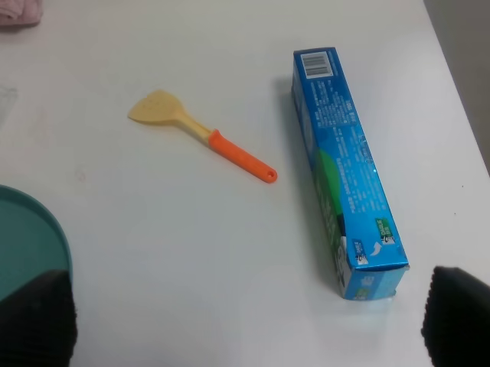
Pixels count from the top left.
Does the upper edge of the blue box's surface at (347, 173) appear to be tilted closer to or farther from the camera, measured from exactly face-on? Farther.
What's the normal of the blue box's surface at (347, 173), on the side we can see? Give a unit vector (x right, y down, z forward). x=-0.04, y=-0.56, z=-0.83
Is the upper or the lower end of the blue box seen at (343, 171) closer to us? Lower.
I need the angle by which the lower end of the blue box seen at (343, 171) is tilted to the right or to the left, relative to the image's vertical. 15 deg right.
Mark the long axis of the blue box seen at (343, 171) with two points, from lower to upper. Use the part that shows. (377, 298) and (311, 46)
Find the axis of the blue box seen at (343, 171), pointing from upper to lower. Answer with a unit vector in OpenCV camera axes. x=0.10, y=0.83, z=-0.55
